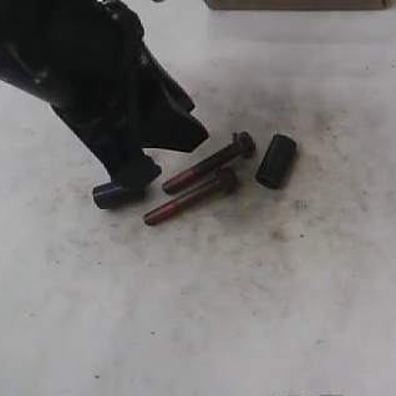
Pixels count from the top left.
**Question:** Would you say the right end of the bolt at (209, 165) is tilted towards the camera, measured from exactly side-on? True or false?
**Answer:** True.

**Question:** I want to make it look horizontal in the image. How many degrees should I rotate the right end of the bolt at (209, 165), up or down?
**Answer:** Turn it 31° down.

